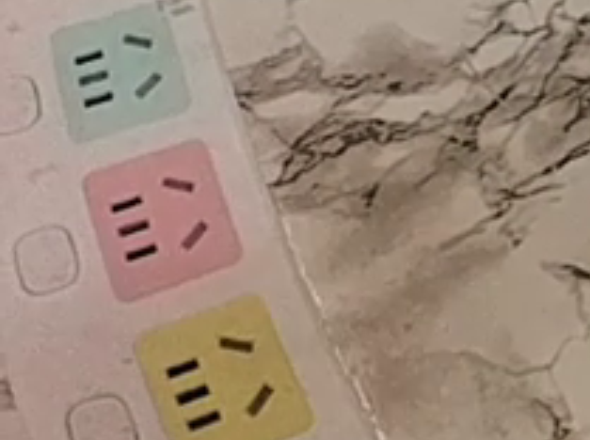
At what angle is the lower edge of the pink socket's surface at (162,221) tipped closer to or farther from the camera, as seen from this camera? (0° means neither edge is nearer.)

closer to the camera by 23°

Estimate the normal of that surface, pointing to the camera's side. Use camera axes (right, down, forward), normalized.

x=-0.02, y=-0.39, z=-0.92

